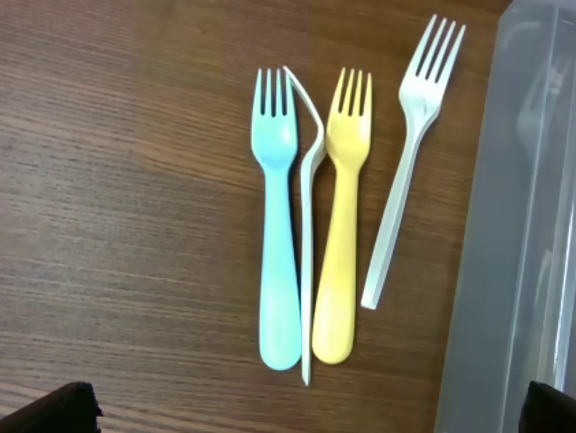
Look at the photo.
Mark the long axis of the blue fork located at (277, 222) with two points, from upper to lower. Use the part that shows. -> (272, 69) and (283, 369)
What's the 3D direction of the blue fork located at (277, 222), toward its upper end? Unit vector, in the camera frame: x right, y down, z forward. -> [-0.04, -0.98, 0.17]
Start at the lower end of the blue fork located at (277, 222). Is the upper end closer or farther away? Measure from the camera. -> Farther away
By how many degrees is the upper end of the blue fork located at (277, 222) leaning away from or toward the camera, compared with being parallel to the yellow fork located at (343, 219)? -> Toward the camera by 2°
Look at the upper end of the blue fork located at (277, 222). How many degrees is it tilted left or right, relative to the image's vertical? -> Left by 2°
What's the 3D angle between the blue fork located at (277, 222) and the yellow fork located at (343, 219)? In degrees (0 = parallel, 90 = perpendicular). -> 8°
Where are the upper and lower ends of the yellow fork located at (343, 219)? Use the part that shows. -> (355, 69) and (332, 363)
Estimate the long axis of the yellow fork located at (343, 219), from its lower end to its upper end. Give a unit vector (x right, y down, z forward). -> [0.10, -0.97, 0.20]
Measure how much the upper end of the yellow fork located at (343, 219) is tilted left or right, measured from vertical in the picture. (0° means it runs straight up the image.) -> Right by 4°
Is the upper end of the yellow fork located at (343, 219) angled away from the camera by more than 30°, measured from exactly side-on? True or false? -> False
